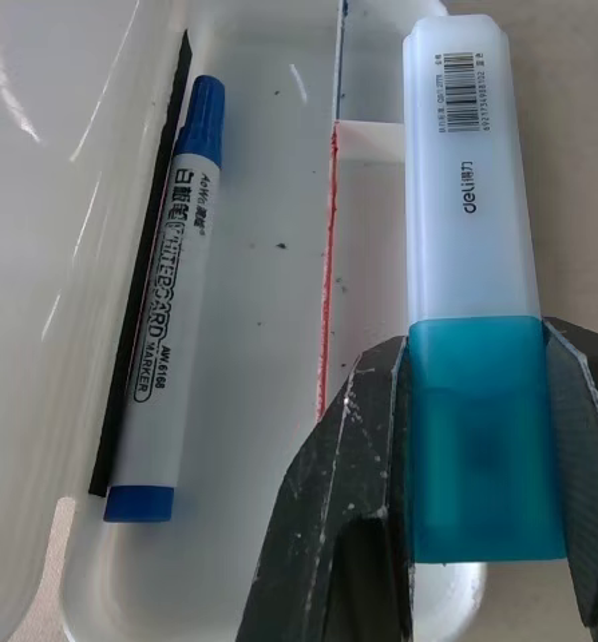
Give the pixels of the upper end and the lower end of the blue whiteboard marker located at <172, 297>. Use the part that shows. <212, 77> and <134, 522>
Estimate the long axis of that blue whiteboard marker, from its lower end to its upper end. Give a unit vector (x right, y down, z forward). [0.07, -0.93, 0.36]
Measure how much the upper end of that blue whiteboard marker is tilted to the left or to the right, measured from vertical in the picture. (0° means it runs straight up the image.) 10° right.
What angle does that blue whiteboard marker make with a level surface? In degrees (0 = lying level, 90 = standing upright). 2°.
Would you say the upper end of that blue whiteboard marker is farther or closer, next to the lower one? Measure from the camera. Farther.
